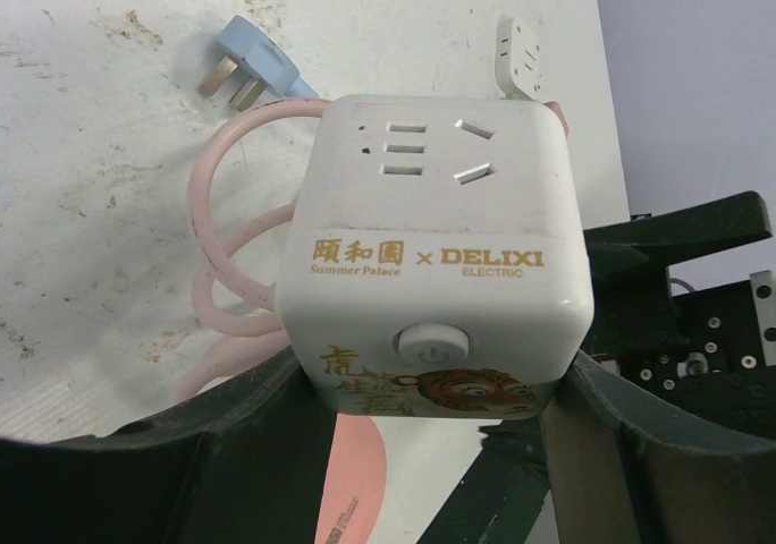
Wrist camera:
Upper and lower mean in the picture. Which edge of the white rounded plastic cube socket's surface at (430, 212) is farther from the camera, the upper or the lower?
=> The upper edge.
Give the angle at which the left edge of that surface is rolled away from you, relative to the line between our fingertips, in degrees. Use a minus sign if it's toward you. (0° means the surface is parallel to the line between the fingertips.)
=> -2
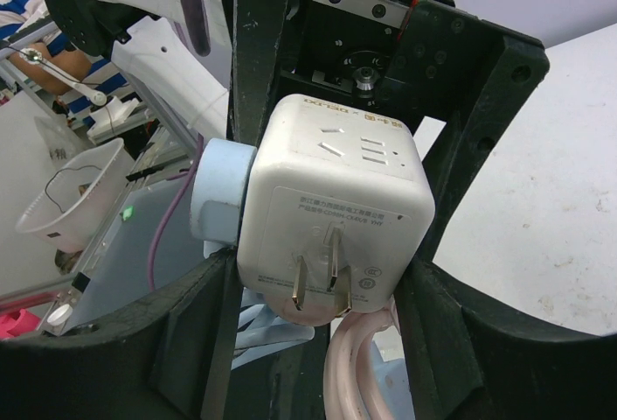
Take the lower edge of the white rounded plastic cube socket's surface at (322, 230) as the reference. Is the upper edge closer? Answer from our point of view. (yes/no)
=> Yes.
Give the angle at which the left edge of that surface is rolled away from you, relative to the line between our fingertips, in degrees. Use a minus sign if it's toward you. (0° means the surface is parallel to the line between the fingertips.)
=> 1
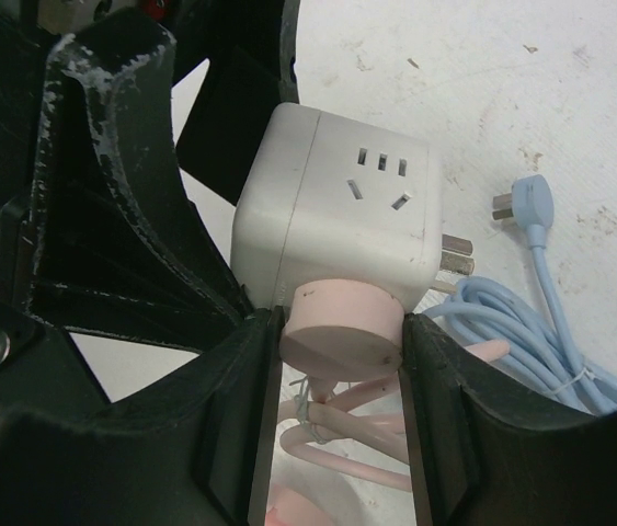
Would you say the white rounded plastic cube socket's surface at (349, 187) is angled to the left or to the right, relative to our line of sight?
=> To the right.
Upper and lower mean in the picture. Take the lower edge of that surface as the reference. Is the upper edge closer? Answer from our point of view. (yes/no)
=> No.
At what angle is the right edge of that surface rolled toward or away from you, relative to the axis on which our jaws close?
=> Away from me by 11 degrees.
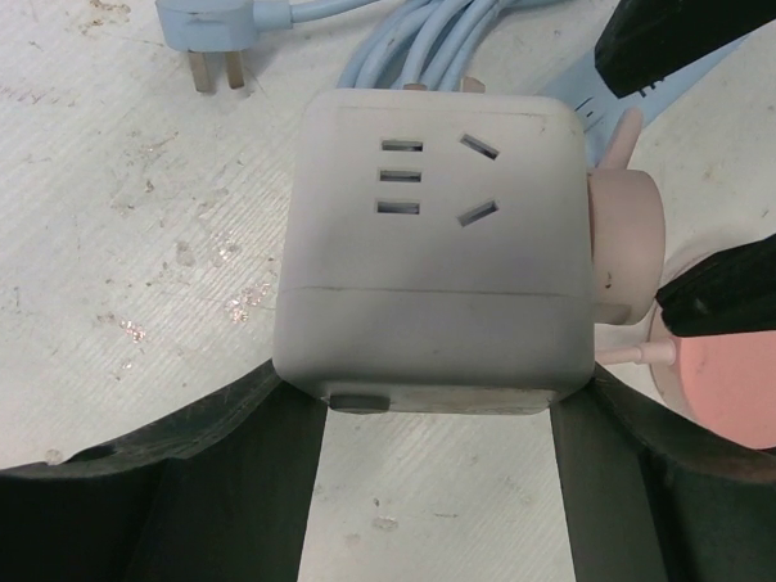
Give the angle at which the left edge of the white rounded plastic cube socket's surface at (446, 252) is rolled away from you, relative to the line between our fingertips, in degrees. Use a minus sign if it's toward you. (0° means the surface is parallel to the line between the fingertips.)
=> -3
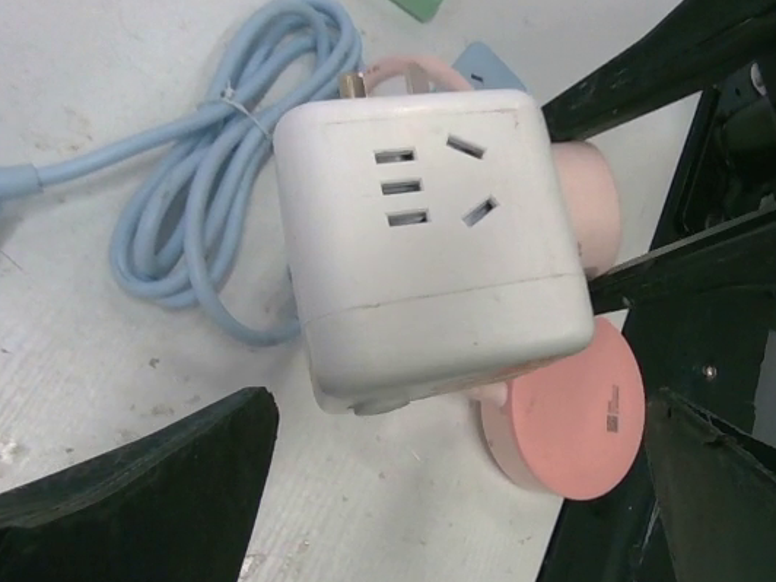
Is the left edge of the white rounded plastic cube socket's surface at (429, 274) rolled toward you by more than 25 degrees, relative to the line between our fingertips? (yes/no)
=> No.
